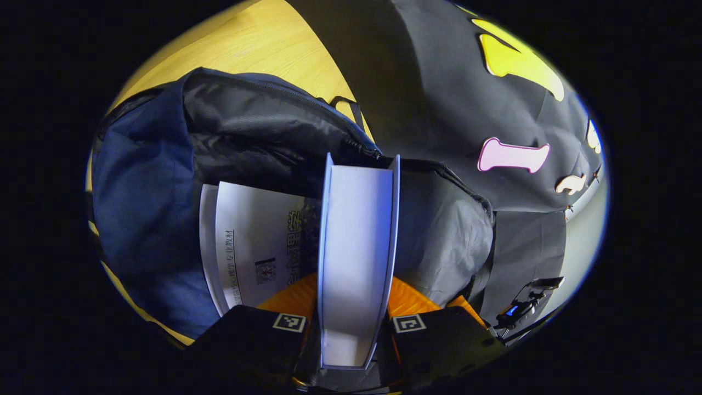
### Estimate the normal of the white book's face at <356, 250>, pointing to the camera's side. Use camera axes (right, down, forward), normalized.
[0.00, -0.11, -0.99]

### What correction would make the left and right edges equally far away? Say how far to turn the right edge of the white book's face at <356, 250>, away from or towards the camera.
turn it towards the camera by 2 deg

